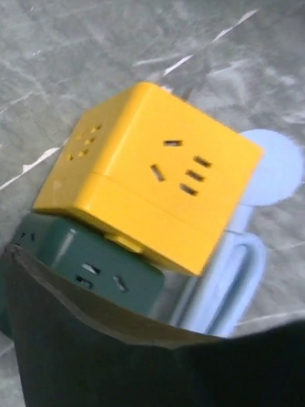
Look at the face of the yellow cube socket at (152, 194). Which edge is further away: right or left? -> The right edge.
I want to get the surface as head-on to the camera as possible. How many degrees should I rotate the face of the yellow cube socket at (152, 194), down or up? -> Turn it down by 3°.
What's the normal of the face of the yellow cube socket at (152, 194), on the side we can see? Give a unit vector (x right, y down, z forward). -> [0.53, -0.03, -0.85]
